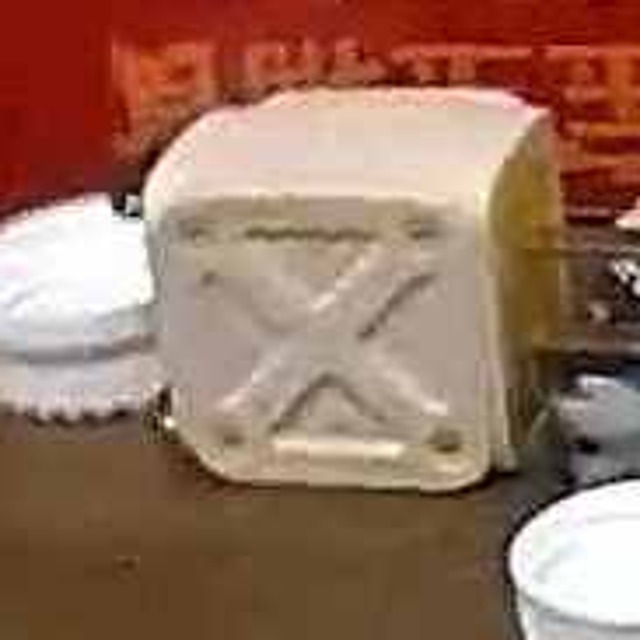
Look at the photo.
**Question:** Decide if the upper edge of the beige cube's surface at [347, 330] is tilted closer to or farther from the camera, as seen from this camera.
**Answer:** closer to the camera

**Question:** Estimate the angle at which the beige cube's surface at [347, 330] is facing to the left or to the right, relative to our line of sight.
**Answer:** to the left by 20°

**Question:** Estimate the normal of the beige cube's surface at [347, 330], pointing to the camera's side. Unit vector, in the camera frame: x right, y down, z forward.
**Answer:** x=-0.32, y=0.40, z=-0.86

